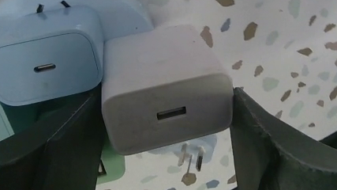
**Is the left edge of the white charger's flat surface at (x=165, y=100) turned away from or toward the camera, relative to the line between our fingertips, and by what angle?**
11 degrees toward.

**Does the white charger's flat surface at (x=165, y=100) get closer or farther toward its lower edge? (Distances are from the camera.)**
Farther.

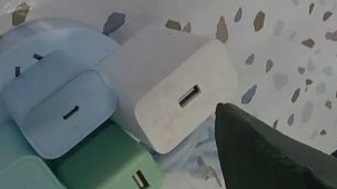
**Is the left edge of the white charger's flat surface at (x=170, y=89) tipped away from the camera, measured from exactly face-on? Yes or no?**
No.

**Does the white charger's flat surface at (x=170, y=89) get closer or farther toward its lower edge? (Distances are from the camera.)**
Farther.

